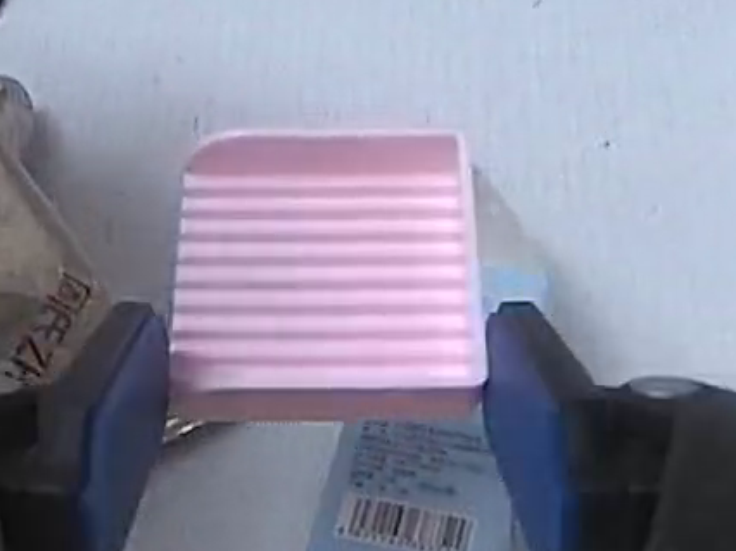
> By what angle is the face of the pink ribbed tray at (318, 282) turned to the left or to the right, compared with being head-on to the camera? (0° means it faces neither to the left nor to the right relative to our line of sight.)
6° left
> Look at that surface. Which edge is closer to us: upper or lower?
lower
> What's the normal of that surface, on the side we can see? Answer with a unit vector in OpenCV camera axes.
x=-0.06, y=-0.56, z=-0.83
